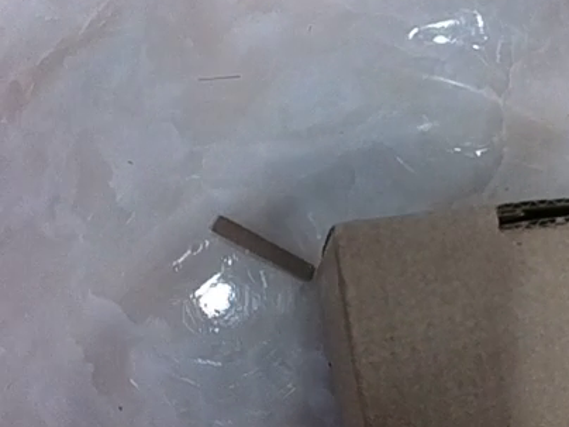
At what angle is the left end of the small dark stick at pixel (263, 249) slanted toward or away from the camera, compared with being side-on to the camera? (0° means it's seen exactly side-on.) away by 8 degrees
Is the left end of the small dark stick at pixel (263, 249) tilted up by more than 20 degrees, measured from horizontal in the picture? yes
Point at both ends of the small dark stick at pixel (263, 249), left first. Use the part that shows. (214, 222) and (314, 275)
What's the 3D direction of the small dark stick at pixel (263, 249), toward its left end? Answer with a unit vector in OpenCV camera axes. [-0.88, -0.46, 0.13]
